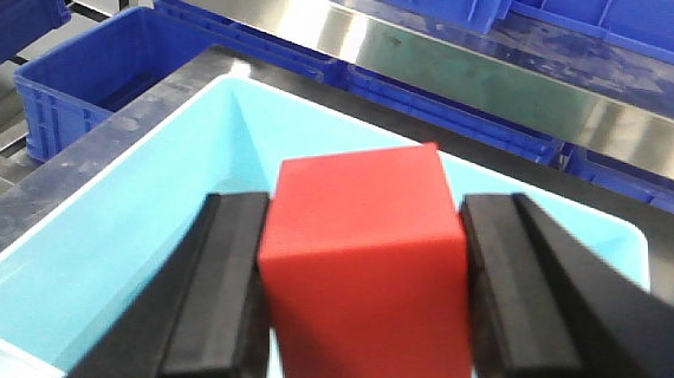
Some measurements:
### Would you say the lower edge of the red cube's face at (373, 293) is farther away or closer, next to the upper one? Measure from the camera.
Farther away

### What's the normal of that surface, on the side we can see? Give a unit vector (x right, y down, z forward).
(0.03, 0.57, -0.82)

